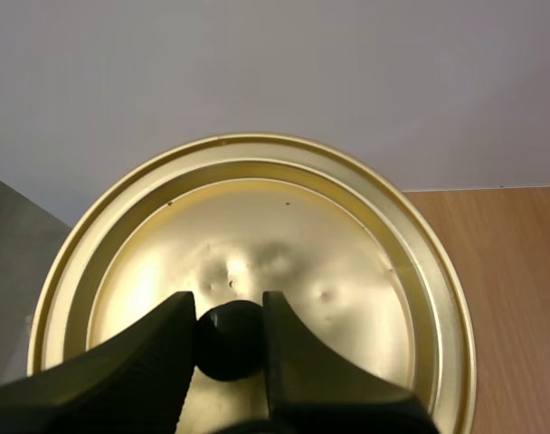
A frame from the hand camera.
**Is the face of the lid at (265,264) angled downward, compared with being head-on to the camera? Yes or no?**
No.

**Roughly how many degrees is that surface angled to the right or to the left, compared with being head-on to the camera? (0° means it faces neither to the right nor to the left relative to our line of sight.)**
Left by 7°.

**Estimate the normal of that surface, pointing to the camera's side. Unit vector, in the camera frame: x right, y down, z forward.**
(-0.09, -0.30, -0.95)

